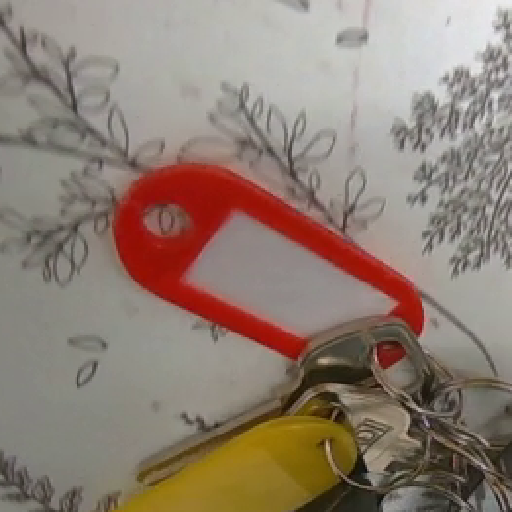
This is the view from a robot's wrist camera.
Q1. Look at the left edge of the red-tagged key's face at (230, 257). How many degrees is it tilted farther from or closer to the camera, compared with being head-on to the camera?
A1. closer by 4°

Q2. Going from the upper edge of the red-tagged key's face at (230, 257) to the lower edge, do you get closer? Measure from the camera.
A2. no

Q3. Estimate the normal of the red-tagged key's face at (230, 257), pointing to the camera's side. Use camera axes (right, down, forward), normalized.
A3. [0.09, 0.45, -0.89]

